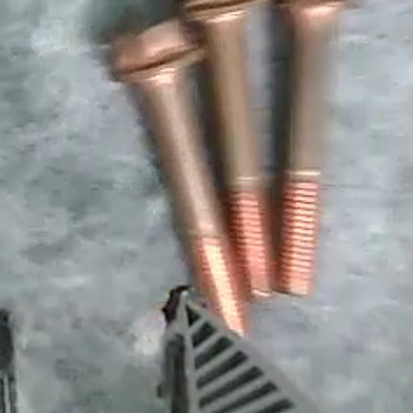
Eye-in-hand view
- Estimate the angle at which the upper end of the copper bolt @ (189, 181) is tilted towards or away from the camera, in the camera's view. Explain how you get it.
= Ends: upper (146, 28); lower (232, 333)
Axis, lower to upper (right, down, forward): (-0.25, -0.91, -0.34)
Result: 19 degrees towards
